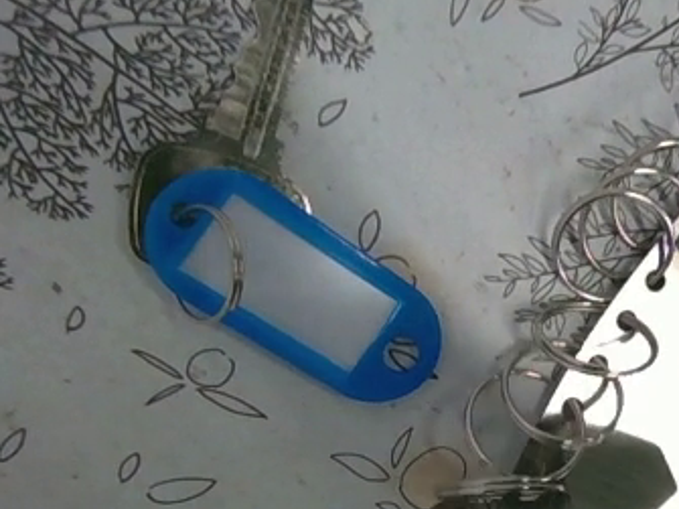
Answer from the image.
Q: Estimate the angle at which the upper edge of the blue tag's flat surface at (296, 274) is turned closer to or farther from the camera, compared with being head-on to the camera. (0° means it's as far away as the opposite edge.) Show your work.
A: Normal (right, down, forward): [0.08, 0.08, -0.99]
Result: 6 deg closer
